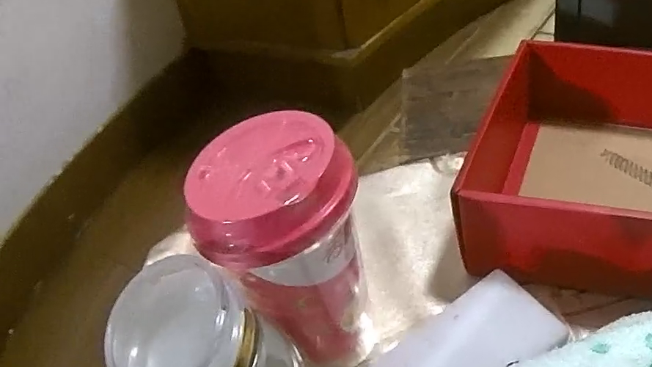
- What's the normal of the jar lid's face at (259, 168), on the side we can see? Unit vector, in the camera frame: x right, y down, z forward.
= (-0.23, -0.73, -0.65)
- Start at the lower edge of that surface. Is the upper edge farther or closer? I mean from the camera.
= Farther
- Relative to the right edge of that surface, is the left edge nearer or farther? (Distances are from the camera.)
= Farther
